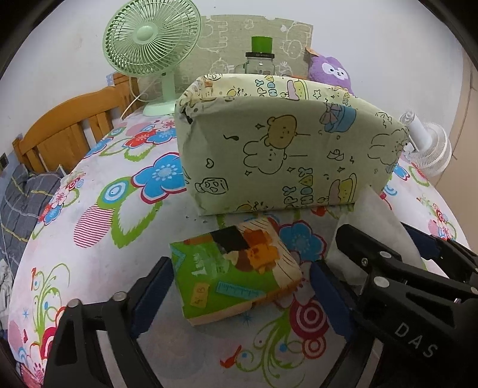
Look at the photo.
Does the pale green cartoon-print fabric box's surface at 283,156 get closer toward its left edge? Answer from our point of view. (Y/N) Y
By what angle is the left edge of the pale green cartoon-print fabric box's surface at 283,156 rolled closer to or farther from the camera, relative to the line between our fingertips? 8 degrees closer to the camera
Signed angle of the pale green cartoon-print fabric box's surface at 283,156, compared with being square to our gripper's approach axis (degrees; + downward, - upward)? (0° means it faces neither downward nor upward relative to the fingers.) 35
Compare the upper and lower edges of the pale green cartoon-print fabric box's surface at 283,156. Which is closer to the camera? the upper edge
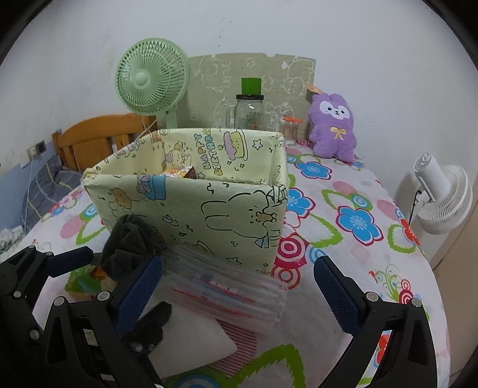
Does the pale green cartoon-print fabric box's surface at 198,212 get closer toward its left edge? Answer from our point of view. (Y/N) N
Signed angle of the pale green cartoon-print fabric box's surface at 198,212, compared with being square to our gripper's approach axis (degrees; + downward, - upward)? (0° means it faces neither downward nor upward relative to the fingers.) 21
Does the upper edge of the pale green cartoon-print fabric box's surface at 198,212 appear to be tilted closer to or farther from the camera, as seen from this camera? closer to the camera
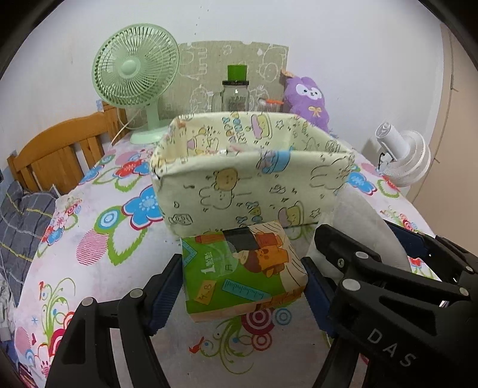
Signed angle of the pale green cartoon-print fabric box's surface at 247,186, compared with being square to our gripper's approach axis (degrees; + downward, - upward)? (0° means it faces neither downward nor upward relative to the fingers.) 29
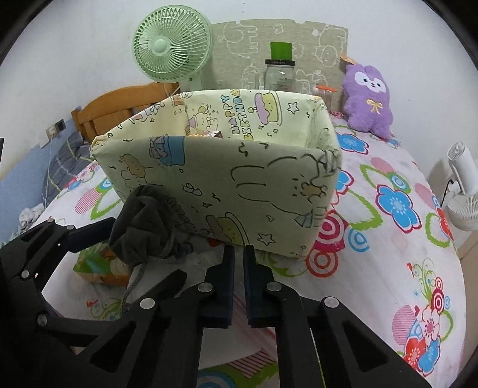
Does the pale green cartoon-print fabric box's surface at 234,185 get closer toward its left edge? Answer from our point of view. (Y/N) N
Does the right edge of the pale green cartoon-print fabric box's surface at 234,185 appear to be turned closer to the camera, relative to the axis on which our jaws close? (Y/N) Y
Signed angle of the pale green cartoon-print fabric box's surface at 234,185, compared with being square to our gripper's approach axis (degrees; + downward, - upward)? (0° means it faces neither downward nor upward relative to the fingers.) 32
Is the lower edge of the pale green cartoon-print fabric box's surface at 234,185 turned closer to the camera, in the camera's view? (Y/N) N
